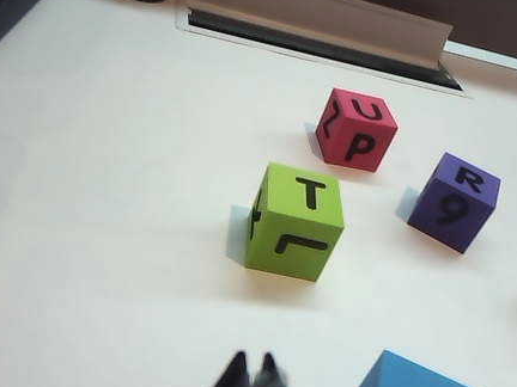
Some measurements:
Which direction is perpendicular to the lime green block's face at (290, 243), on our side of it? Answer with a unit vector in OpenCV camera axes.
(-0.03, 0.62, -0.78)
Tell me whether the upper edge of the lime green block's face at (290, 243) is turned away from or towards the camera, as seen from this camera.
towards
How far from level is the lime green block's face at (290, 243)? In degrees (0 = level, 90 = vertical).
90°
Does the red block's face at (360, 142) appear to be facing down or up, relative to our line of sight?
down
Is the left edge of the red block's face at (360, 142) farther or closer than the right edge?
closer
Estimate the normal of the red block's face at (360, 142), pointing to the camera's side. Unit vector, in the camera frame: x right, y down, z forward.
(0.08, 0.63, -0.77)
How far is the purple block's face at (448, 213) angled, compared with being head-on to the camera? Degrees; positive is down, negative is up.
29
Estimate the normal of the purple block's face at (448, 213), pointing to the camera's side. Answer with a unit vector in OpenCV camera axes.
(-0.45, 0.44, -0.78)
